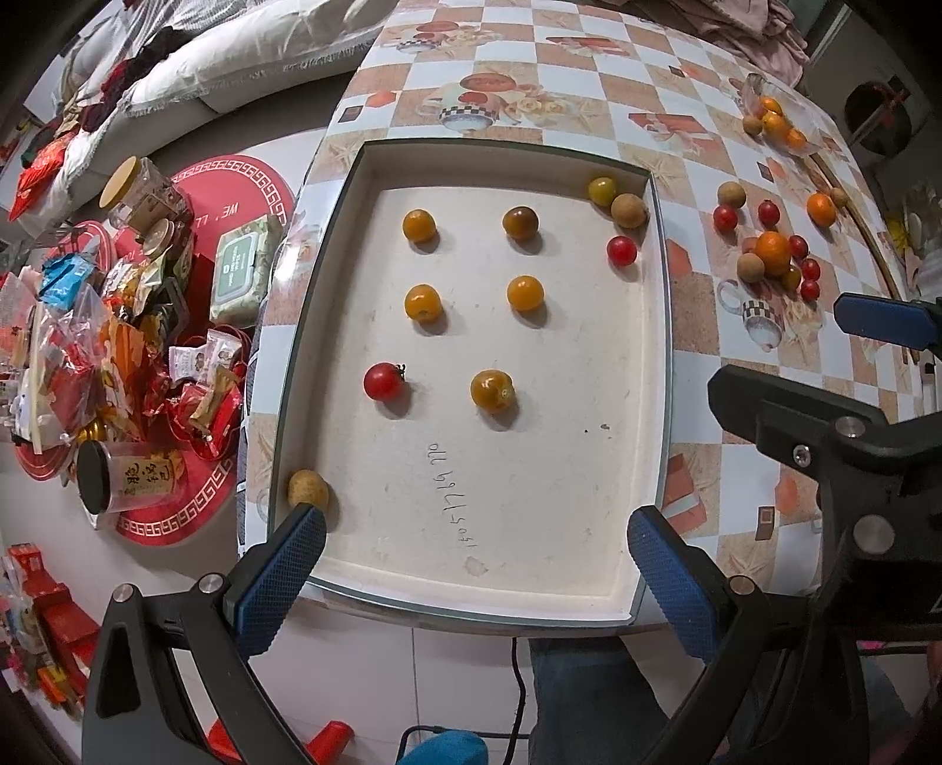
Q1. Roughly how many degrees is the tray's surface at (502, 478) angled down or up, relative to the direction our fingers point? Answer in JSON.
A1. {"direction": "up", "degrees": 23}

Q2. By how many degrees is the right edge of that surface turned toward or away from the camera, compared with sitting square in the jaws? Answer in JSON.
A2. {"direction": "toward", "degrees": 3}

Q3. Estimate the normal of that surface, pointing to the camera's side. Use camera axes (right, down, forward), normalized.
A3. (-0.04, -0.19, -0.98)

